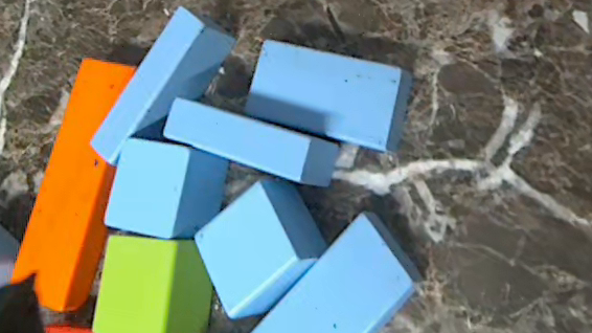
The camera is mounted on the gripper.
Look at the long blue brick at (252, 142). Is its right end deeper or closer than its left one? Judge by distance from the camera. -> closer
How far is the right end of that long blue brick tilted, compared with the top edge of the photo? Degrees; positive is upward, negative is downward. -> -19
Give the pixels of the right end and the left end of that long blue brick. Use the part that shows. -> (334, 170) and (169, 114)
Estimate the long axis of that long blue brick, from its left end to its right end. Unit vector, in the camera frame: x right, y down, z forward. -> (0.87, 0.28, -0.40)
